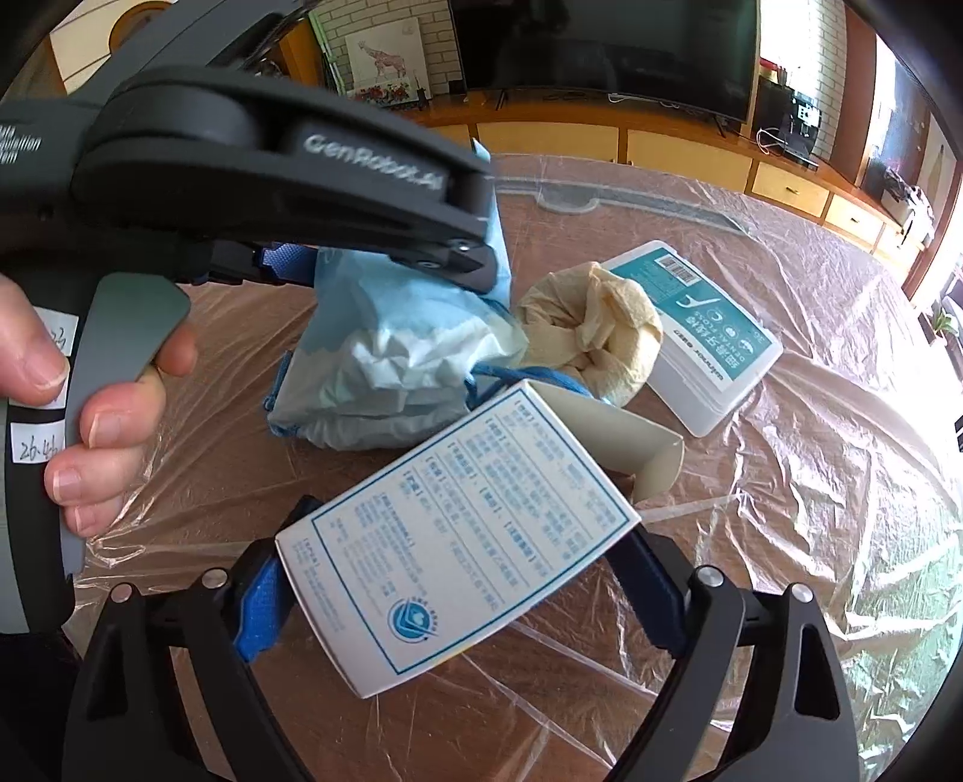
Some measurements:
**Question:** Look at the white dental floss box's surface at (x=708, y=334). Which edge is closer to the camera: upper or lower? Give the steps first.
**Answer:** Normal (right, down, forward): [-0.10, -0.51, -0.85]
Result: Lower.

